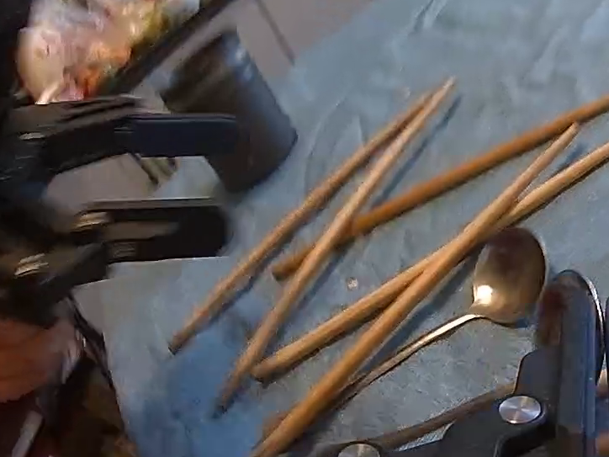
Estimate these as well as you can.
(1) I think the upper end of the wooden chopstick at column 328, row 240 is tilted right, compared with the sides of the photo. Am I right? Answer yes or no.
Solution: Yes.
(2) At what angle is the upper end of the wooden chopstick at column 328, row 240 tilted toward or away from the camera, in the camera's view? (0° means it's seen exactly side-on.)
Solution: 15 deg away.
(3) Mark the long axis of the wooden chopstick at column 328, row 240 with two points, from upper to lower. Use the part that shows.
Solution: column 453, row 80 and column 220, row 408
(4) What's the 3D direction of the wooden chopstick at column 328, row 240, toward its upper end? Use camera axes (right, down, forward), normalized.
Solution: (0.60, -0.77, 0.21)
